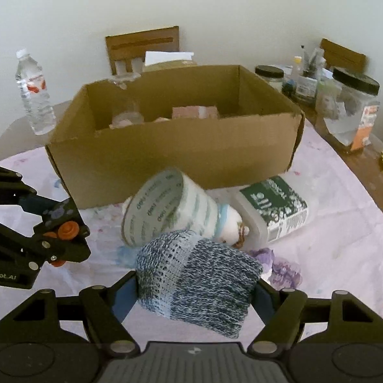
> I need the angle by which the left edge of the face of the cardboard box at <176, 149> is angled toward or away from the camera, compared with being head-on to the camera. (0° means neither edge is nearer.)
8° toward the camera
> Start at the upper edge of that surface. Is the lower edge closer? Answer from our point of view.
nope
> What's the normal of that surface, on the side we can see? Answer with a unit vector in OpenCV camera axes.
[0.16, 0.72, -0.68]
